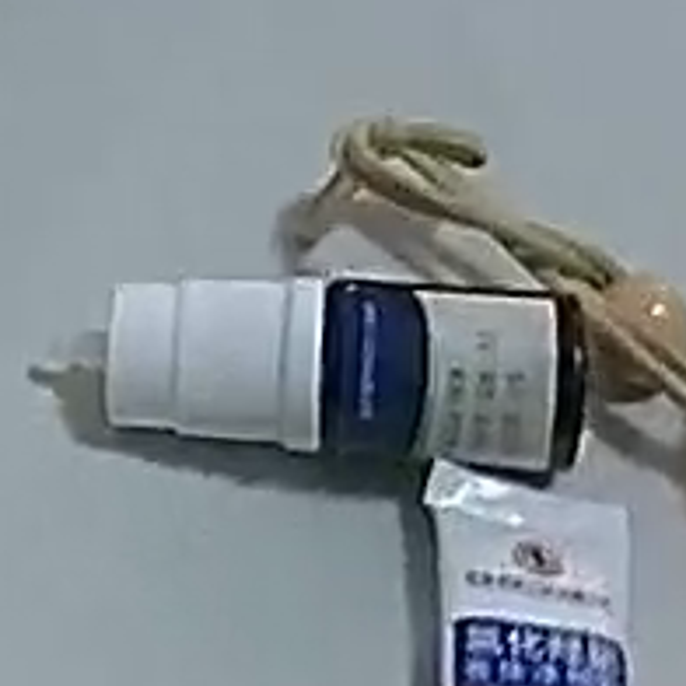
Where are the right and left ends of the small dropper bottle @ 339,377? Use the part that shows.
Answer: 585,400 and 92,356
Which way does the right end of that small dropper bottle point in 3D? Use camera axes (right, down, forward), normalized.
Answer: (1.00, 0.07, -0.05)
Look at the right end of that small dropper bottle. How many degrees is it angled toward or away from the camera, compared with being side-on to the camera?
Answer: 3° toward
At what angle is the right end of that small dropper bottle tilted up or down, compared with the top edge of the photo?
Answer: 5° down
